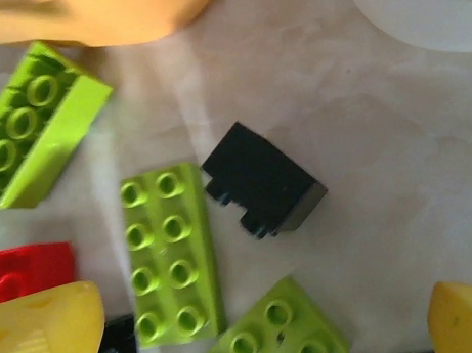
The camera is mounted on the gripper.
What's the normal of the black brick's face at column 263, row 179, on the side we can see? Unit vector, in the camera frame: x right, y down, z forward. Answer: (-0.32, -0.06, -0.94)
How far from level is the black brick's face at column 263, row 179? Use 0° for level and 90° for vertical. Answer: 3°.
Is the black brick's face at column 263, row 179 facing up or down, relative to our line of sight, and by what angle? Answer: Up by 3°.
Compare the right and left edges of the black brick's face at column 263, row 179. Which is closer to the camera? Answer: Right.
